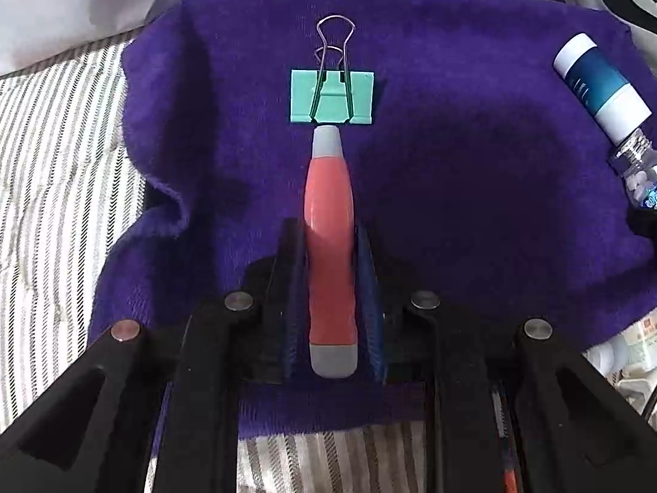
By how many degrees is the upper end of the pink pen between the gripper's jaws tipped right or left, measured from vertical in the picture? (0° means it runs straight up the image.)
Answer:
1° left
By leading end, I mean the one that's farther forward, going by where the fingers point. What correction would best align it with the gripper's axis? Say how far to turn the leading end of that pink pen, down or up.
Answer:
turn it 47° down
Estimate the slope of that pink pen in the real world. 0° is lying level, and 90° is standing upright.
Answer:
5°
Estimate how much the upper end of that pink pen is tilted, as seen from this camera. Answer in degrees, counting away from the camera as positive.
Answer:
10
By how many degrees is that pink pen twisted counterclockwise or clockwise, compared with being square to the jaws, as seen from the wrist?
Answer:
2° counterclockwise
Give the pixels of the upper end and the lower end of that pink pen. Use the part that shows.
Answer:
(327, 125) and (333, 378)
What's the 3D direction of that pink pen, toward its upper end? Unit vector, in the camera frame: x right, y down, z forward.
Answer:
(-0.02, -0.98, 0.18)
